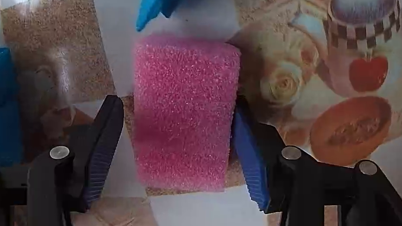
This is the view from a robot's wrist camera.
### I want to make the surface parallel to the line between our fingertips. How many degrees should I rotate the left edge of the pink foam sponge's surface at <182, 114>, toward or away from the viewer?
turn it toward the viewer by 8°

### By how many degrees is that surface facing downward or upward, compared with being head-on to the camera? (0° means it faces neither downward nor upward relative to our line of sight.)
downward by 21°

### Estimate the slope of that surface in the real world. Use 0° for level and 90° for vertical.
1°

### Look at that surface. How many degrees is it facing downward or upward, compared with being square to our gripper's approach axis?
upward by 11°

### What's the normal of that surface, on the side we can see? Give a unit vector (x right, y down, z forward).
[-0.04, 0.36, -0.93]

